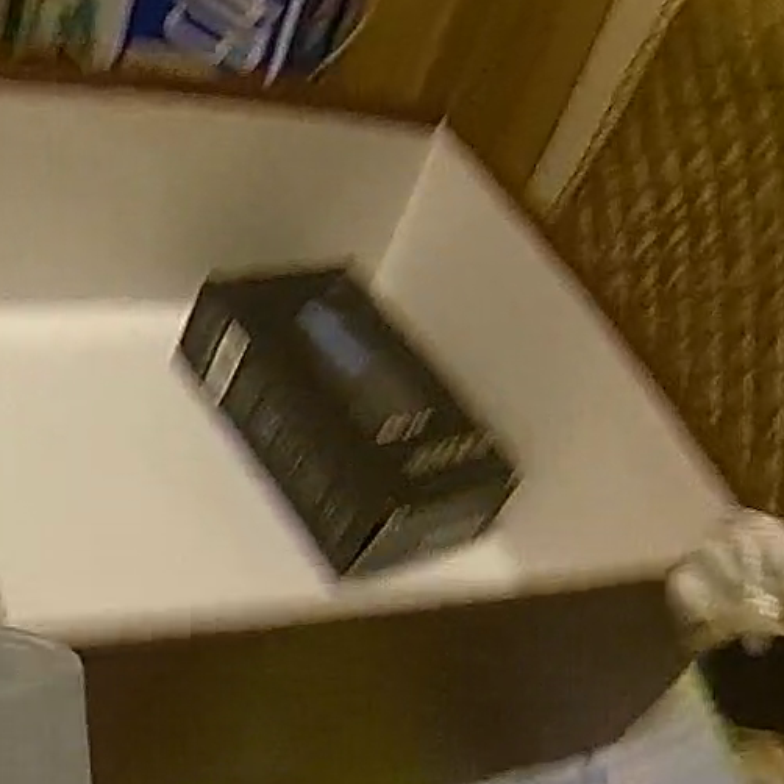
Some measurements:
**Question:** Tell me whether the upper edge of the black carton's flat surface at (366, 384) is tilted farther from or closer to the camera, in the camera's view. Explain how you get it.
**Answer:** Normal (right, down, forward): (0.39, -0.70, -0.59)
Result: Farther.

